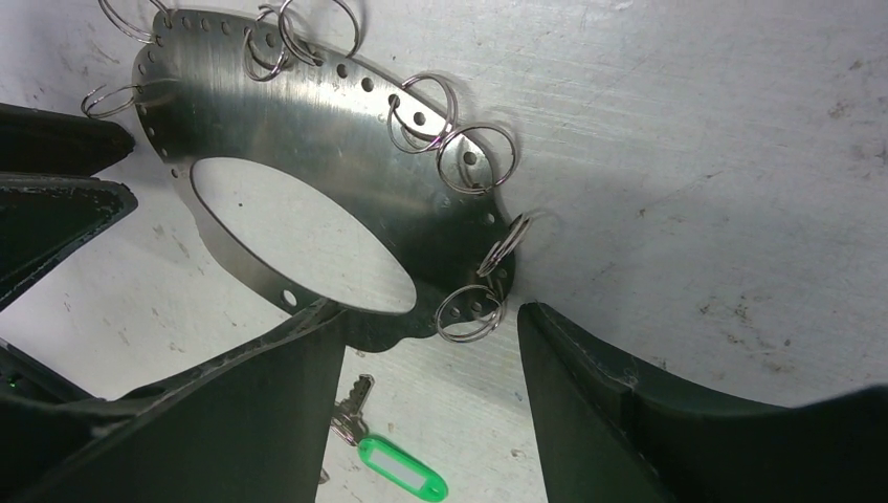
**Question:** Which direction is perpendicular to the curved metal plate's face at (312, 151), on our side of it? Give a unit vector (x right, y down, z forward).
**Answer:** (-0.43, 0.43, -0.79)

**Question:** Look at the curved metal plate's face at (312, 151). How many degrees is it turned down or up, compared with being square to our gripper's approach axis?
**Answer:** up by 21°

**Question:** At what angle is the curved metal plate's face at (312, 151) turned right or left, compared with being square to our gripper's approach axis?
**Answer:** left by 27°

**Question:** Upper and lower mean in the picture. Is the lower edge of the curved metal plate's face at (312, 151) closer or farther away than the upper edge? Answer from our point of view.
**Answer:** farther away

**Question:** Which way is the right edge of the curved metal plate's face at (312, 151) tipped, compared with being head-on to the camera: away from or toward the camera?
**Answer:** toward

